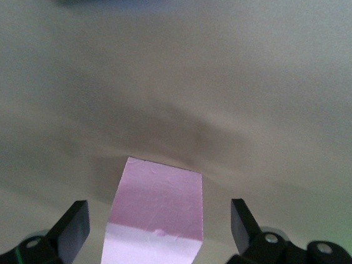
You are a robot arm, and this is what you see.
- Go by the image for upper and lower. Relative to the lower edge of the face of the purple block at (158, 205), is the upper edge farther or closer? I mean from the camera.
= Farther
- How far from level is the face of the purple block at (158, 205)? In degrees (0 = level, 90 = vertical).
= 86°
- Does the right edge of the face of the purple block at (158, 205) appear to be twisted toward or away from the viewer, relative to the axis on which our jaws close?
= Away
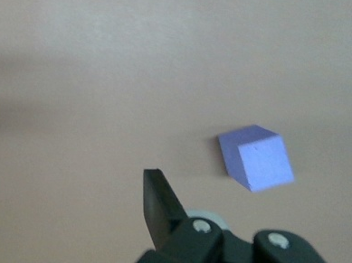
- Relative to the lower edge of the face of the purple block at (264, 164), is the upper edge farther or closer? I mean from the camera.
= Closer
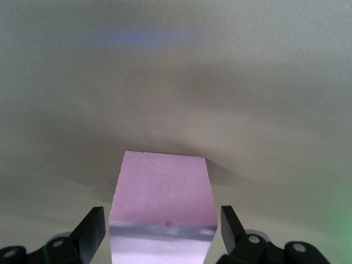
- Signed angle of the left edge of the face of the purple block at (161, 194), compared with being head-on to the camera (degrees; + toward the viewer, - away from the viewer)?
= 4
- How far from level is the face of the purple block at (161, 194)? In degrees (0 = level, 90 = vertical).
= 88°
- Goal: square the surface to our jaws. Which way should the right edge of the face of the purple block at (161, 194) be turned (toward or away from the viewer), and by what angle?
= Turn it toward the viewer by 6°
